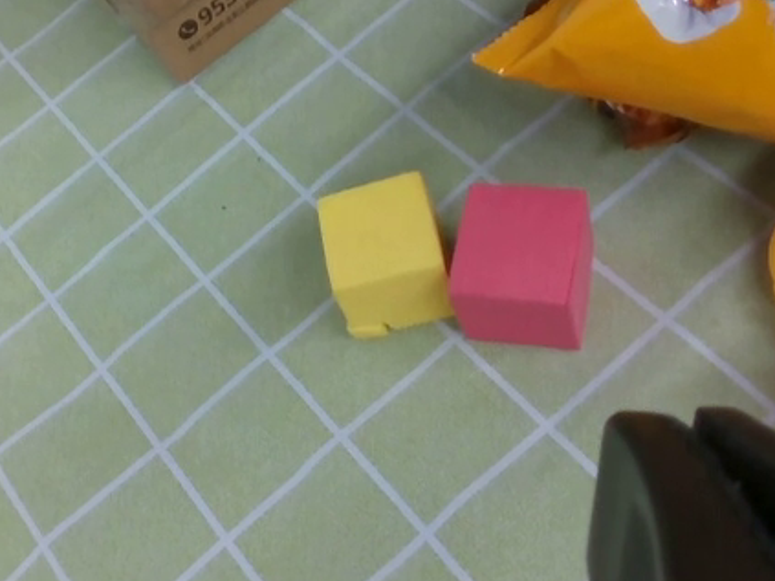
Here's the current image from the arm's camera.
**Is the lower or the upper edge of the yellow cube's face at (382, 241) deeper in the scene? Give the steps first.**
Normal (right, down, forward): (-0.21, -0.40, -0.89)
Result: upper

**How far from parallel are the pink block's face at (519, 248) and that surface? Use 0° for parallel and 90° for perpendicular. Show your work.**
Normal (right, down, forward): (-0.25, -0.41, -0.87)
Other normal: (-0.21, -0.40, -0.89)
Result: 3 deg

